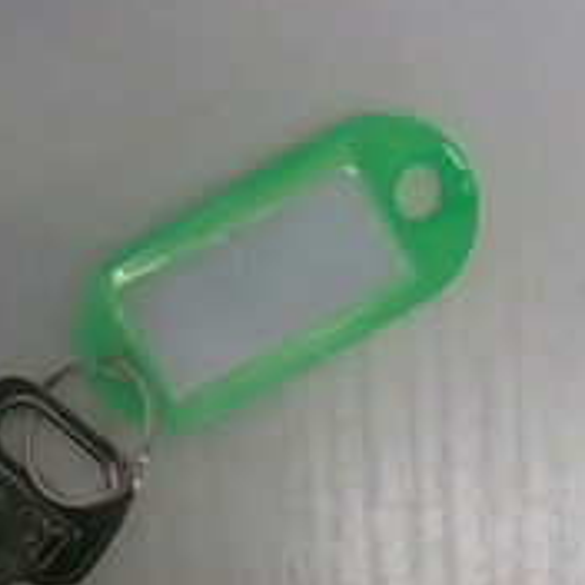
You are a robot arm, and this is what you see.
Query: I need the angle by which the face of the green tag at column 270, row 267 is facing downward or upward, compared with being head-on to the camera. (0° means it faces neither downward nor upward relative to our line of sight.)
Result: 1 deg up
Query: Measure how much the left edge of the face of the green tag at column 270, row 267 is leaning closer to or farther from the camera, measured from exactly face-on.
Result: 6 deg closer
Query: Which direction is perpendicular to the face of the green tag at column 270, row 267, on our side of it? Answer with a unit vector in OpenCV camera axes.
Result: x=0.12, y=0.00, z=-0.99
